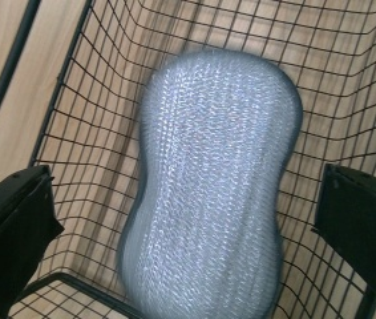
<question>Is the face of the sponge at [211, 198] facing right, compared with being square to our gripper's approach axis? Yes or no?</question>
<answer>no</answer>
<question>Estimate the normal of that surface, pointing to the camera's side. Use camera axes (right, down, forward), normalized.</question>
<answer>(-0.09, -0.12, -0.99)</answer>
